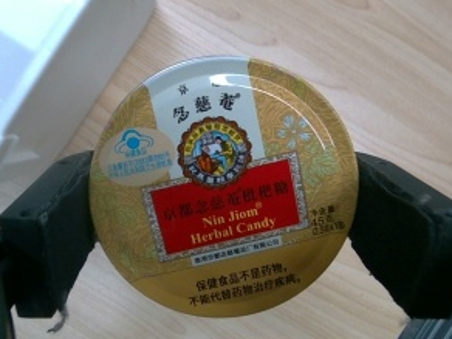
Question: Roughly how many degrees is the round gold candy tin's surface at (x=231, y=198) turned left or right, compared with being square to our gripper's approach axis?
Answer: 2° right

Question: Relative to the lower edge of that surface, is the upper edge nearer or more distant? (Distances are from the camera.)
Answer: Nearer

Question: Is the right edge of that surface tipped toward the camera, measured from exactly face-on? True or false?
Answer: False

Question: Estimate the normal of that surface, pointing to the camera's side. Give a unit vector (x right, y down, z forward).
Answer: x=0.14, y=0.21, z=-0.97

